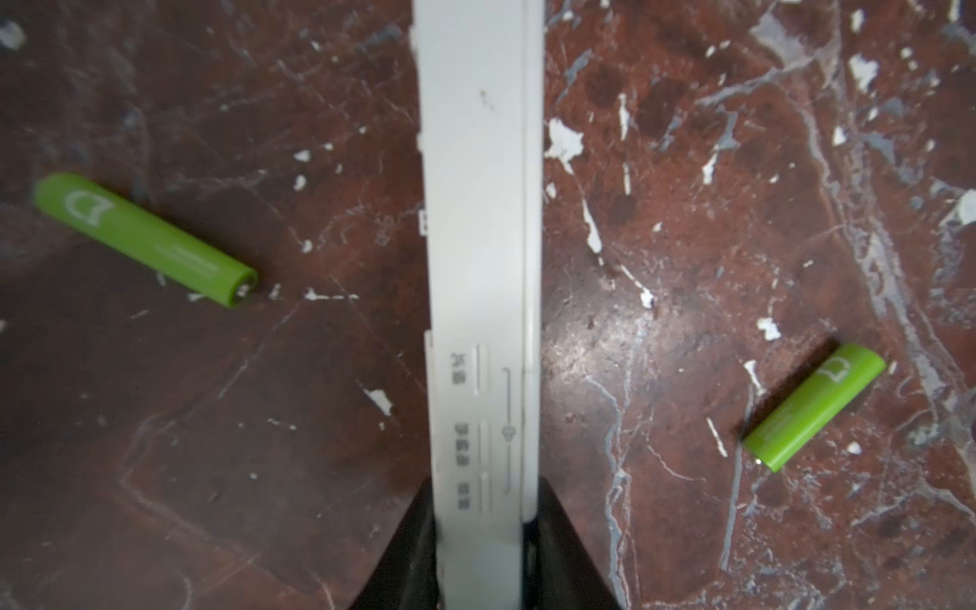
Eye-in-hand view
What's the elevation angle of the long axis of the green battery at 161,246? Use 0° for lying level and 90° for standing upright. 1 degree
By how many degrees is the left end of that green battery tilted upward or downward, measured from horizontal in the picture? up by 30 degrees
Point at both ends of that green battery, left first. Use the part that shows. 43,179 and 247,296
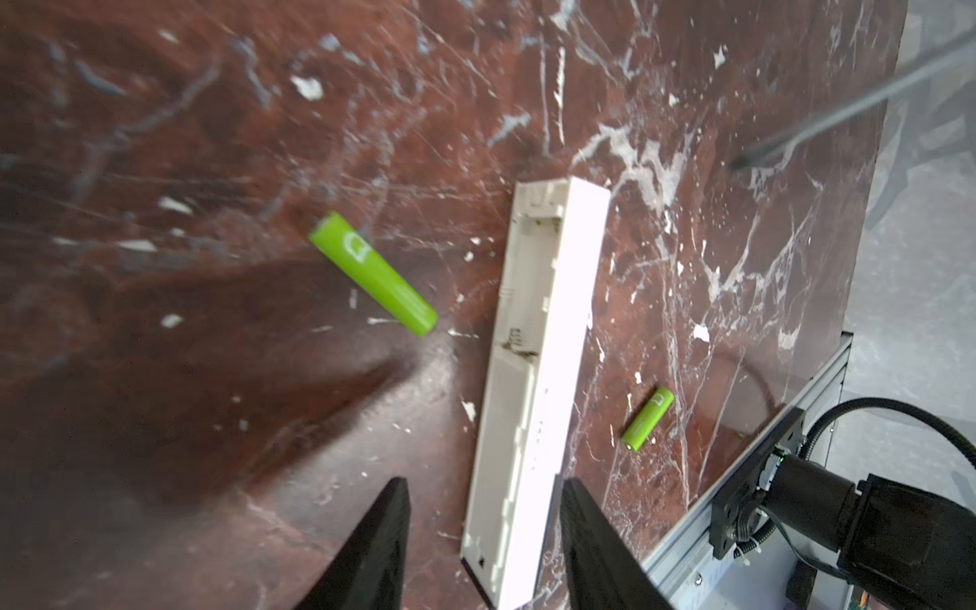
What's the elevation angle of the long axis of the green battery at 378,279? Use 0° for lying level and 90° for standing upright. 0 degrees
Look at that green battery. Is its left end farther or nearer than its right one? nearer
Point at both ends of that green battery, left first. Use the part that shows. 321,222 and 430,329
